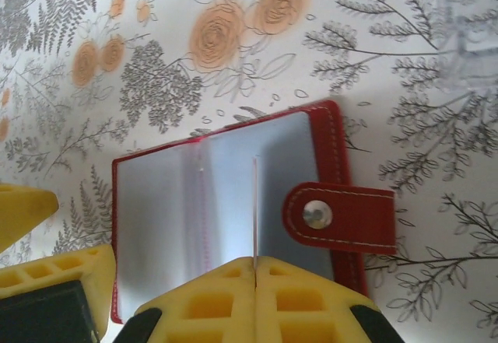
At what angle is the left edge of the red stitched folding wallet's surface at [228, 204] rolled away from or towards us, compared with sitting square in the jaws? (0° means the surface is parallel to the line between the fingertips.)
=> Away from us by 34°.
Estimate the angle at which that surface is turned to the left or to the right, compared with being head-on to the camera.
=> To the left by 38°.
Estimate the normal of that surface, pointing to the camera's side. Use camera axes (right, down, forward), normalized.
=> x=-0.56, y=-0.07, z=-0.82
